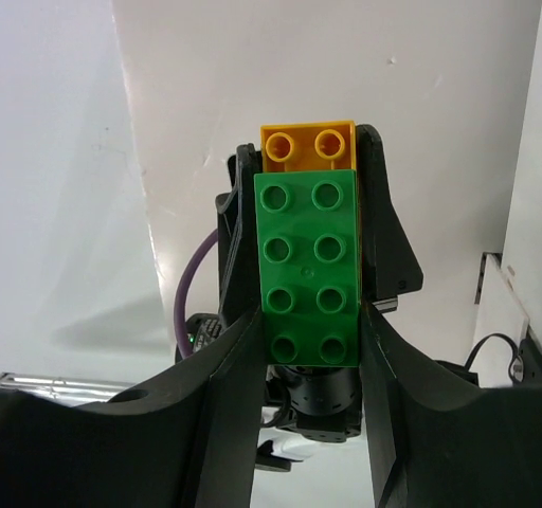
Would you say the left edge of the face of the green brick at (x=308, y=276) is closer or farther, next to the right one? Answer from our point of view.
farther

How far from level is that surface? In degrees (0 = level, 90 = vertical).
89°

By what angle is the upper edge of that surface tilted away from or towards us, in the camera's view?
towards by 11°

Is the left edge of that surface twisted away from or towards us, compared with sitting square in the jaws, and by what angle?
away by 6°

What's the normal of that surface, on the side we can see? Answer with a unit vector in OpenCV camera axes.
[-0.24, 0.13, -0.96]

